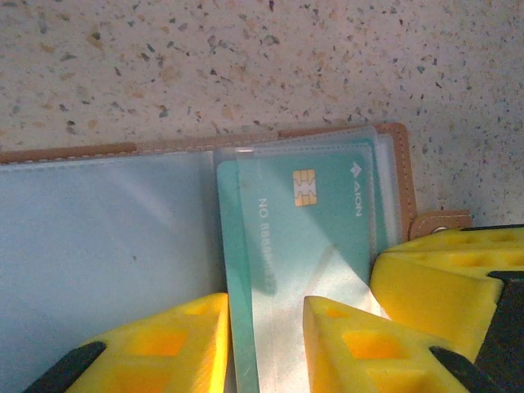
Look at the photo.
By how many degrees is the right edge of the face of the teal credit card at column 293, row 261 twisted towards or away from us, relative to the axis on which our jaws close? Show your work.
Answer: Normal (right, down, forward): x=0.45, y=0.04, z=-0.89
Line between the fingertips: x=1.00, y=0.00, z=-0.02
Result: 28° away
